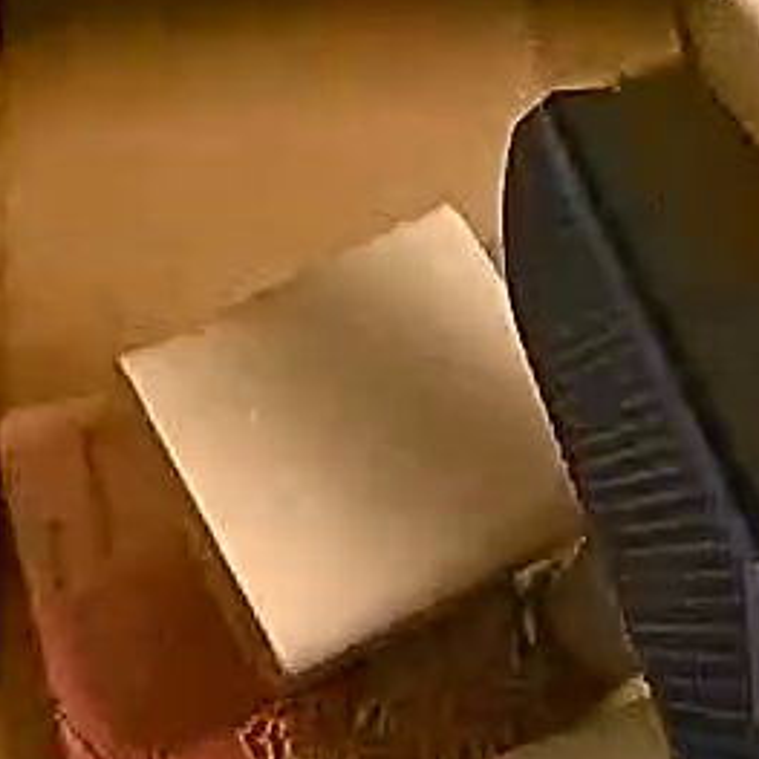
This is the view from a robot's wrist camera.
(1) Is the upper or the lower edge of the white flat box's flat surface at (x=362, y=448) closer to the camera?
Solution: The lower edge
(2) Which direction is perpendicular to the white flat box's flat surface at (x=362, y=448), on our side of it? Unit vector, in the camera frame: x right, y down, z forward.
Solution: [0.05, -0.33, -0.94]
